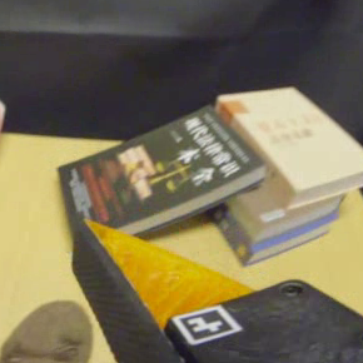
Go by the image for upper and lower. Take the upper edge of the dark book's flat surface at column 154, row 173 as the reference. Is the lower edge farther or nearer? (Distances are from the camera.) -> nearer
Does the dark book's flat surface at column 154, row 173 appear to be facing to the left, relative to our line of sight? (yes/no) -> yes
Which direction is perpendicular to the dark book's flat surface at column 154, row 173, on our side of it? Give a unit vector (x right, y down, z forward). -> [-0.17, -0.58, -0.79]
